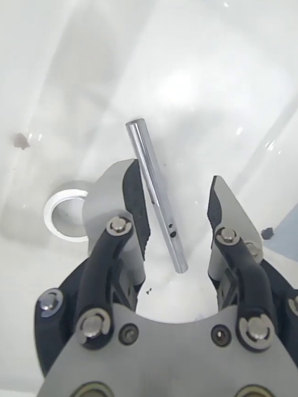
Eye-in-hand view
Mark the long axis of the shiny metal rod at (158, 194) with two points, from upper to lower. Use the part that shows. (135, 119) and (182, 273)
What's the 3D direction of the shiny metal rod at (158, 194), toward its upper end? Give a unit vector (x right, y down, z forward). [-0.28, -0.84, -0.46]
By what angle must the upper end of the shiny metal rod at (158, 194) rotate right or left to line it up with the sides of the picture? turn it 17° right
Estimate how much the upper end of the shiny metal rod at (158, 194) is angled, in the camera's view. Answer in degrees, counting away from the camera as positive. -31
